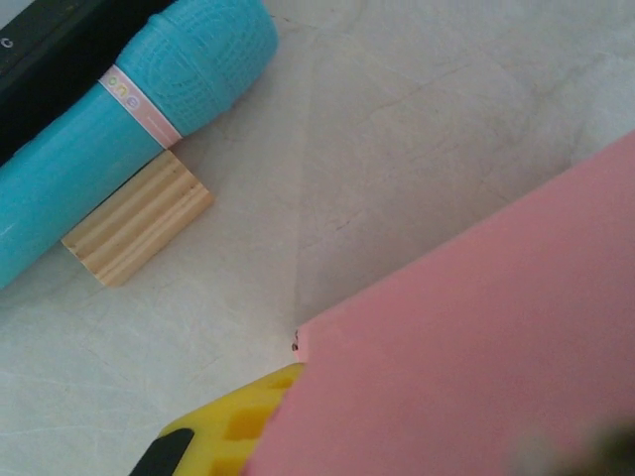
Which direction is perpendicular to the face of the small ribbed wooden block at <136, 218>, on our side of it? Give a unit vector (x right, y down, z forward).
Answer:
x=0.17, y=-0.07, z=-0.98
